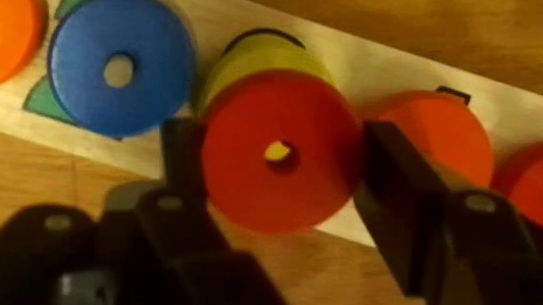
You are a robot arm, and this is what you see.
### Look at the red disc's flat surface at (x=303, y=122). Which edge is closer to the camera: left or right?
the left edge

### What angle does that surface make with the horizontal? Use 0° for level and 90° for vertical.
3°

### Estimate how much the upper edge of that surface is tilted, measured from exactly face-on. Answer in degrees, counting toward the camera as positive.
12

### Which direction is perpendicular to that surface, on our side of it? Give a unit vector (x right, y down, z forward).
[0.22, 0.24, -0.95]

